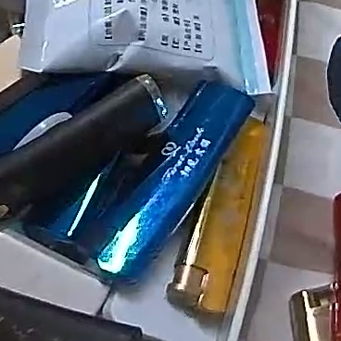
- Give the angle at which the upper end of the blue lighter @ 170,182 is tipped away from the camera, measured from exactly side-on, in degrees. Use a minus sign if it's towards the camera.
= 23
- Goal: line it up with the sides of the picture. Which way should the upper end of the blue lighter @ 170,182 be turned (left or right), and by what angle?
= turn it left by 34 degrees
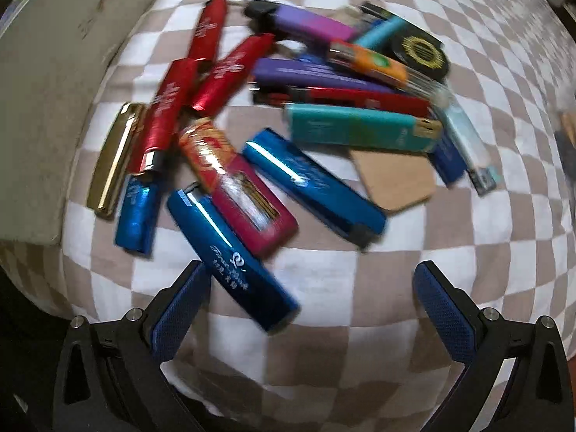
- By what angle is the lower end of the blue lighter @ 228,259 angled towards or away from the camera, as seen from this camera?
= towards by 8 degrees
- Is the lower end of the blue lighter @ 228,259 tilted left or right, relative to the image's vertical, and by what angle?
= right by 39 degrees
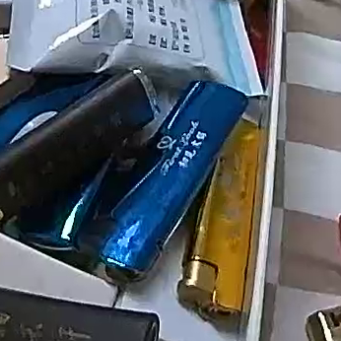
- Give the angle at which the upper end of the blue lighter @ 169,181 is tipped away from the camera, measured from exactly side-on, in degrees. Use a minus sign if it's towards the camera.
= 33
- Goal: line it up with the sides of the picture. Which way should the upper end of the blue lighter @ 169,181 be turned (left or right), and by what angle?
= turn it left by 29 degrees
